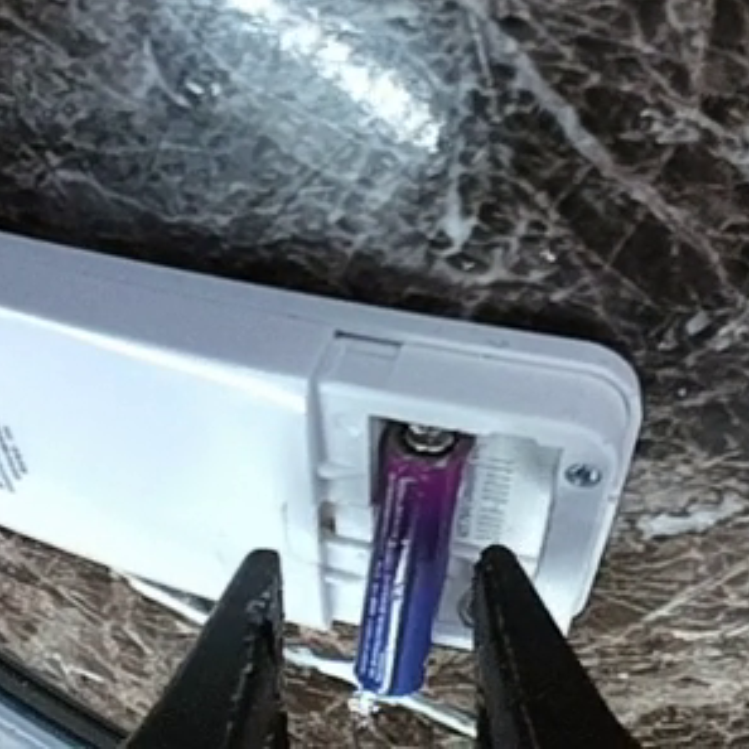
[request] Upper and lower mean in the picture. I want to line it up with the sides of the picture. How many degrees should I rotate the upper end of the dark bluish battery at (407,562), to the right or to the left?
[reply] Turn it left by 10 degrees.
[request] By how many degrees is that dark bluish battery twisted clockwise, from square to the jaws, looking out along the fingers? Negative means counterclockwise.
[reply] 7
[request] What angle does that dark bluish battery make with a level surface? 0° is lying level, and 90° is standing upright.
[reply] 16 degrees.
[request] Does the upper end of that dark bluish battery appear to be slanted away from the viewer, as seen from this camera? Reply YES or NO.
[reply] NO
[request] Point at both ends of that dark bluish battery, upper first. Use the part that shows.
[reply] (430,427) and (383,696)
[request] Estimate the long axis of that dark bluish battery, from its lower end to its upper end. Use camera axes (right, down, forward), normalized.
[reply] (0.11, -0.87, -0.47)
